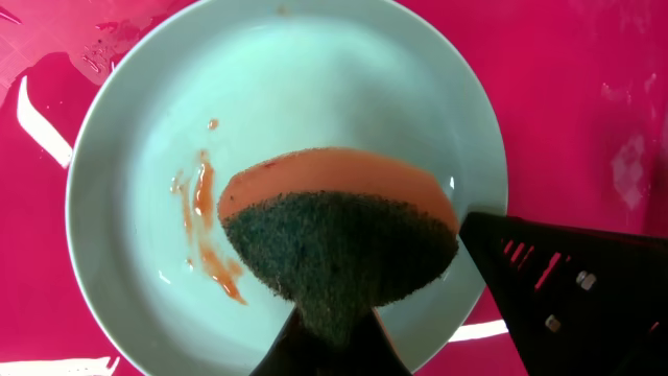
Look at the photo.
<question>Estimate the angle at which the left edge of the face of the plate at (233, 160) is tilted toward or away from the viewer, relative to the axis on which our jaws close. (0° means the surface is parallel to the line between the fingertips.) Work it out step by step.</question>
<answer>Normal (right, down, forward): (0.26, 0.17, -0.95)
Line between the fingertips: (1.00, 0.01, 0.00)
Result: 15 degrees toward the viewer.</answer>
